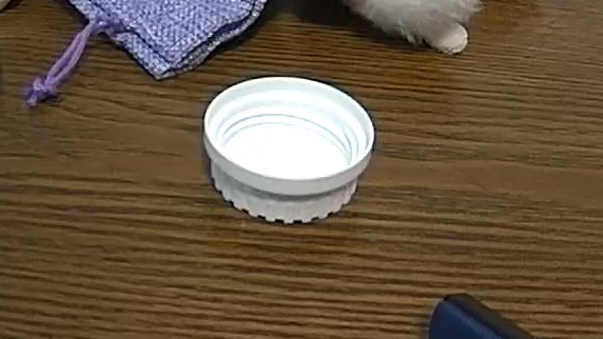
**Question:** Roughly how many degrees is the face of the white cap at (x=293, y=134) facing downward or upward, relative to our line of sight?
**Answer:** 44° upward

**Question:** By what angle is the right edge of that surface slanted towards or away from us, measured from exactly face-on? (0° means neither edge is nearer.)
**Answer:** 8° away from us

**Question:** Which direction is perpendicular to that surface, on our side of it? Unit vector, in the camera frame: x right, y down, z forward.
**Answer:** [0.10, -0.66, -0.74]

